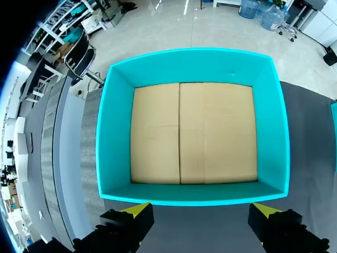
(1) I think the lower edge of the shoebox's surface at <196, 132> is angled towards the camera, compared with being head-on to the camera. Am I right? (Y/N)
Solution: Y
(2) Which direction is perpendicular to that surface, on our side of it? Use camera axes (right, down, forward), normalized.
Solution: x=-0.22, y=-0.21, z=-0.95
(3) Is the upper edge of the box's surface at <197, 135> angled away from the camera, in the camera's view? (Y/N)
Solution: Y
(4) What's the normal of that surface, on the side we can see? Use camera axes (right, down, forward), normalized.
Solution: x=-0.22, y=-0.21, z=-0.95
